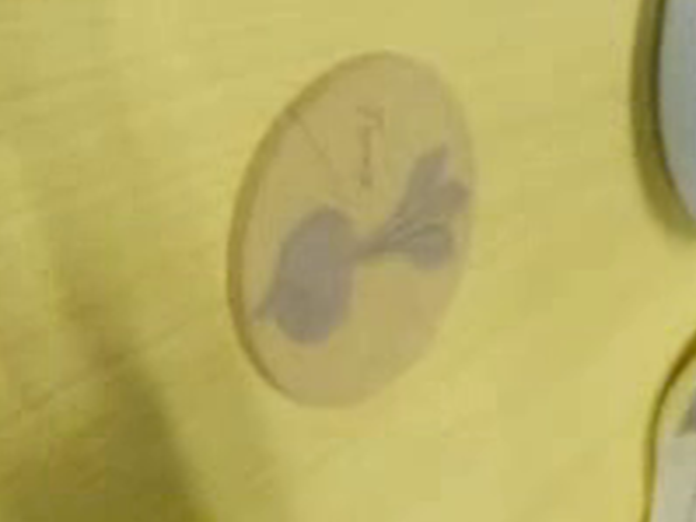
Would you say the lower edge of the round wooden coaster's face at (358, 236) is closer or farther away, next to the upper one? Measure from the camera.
Farther away.
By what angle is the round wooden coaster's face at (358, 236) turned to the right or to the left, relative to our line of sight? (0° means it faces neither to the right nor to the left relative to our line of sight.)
Right by 53°.
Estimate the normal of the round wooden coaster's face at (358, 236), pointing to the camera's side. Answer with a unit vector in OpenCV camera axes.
x=0.78, y=0.24, z=-0.58
